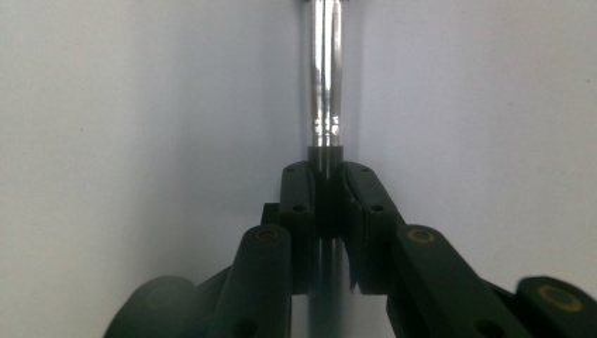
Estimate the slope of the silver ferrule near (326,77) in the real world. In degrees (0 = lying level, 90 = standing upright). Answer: 2°
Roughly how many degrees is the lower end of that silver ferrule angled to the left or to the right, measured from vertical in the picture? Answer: 1° to the left
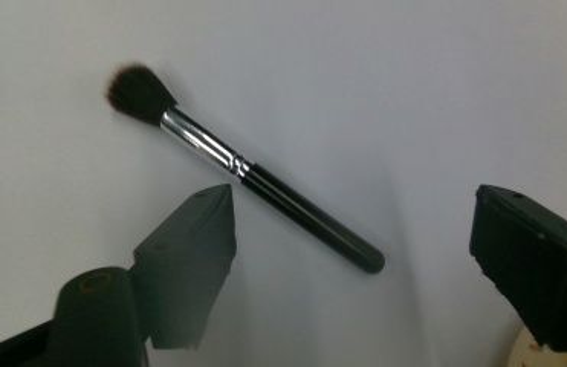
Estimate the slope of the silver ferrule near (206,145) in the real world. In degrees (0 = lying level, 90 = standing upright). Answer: 1°
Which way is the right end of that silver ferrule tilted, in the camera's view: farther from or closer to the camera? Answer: closer to the camera
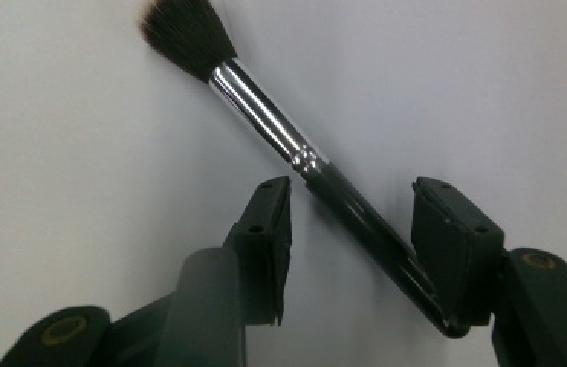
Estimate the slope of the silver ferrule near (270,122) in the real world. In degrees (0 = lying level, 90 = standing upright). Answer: 0°
